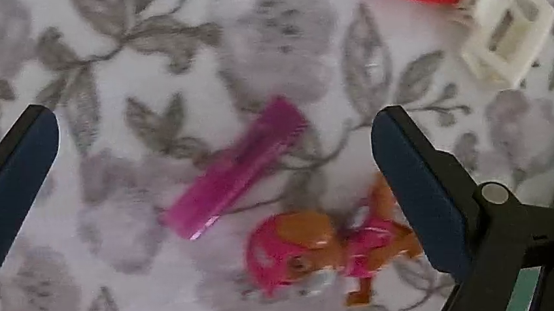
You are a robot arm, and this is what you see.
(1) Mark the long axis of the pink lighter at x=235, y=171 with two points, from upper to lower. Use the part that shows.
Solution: x=295, y=107 and x=173, y=232
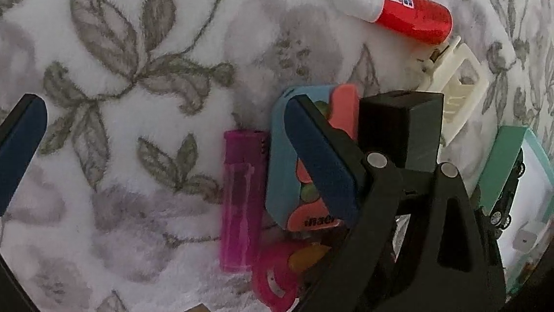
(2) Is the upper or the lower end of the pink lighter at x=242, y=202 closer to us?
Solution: The upper end
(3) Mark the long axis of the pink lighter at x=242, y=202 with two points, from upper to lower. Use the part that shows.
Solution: x=245, y=130 and x=235, y=272
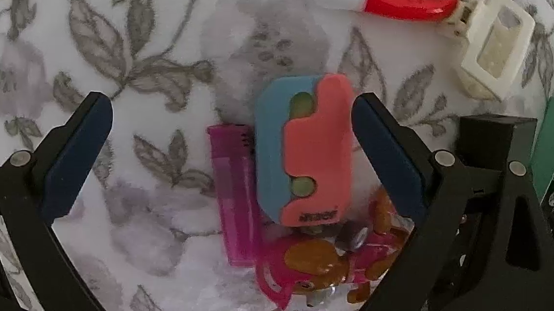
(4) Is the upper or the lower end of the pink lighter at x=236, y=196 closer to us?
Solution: The upper end
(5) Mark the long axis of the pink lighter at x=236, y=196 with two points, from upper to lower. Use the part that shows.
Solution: x=227, y=124 and x=247, y=267
